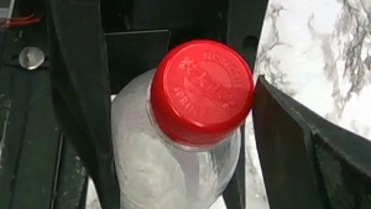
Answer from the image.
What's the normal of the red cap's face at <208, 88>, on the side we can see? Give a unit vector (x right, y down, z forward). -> x=0.18, y=-0.28, z=-0.94
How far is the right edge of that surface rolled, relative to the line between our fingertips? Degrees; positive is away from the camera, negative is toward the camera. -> 6
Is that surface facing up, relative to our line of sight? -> Yes.
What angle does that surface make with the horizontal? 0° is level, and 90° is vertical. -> 9 degrees.
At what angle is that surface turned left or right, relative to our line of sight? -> Right by 13 degrees.
